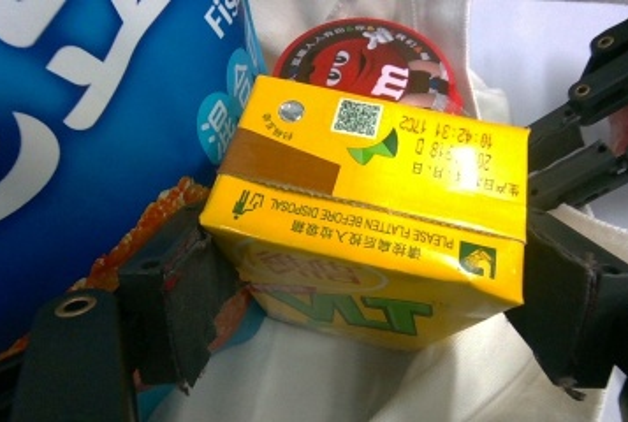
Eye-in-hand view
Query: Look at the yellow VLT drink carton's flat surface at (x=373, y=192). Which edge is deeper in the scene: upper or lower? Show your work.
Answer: Normal (right, down, forward): (-0.04, -0.38, -0.93)
Result: upper
